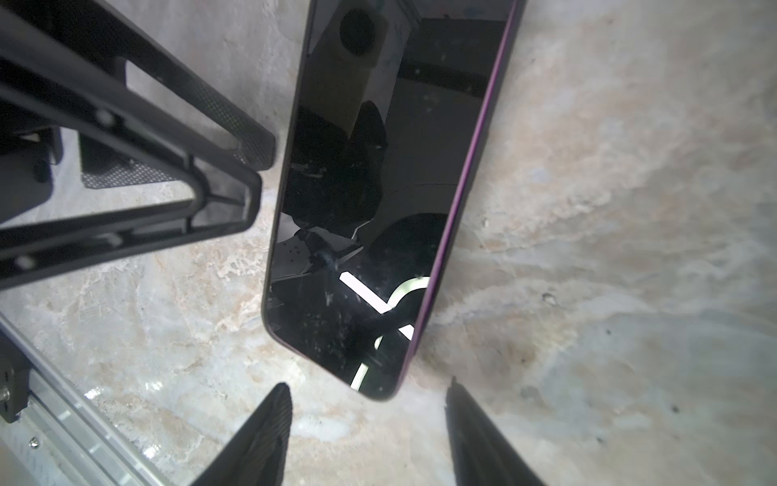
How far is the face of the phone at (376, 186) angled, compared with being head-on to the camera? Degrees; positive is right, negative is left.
-20

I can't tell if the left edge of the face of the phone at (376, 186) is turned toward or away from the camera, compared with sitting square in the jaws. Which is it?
away

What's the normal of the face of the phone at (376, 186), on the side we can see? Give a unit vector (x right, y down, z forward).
[-0.30, 0.12, -0.95]

